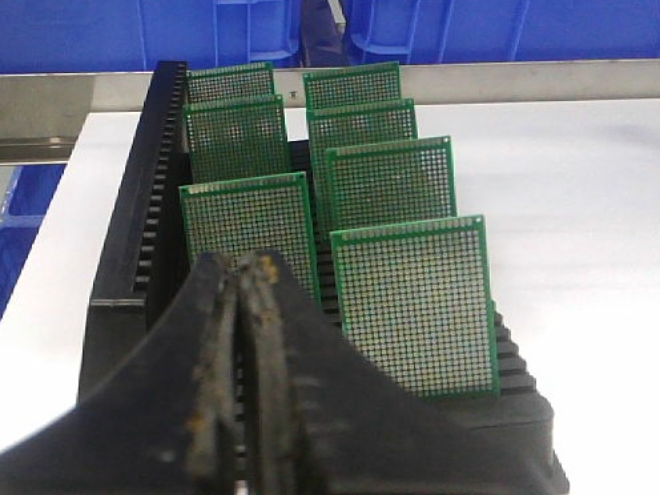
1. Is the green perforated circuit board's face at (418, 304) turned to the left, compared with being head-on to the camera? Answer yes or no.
No
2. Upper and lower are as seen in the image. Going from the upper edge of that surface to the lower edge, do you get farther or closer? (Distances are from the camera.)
Farther
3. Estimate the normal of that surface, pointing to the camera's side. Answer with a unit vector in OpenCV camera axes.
[0.11, 0.33, -0.94]
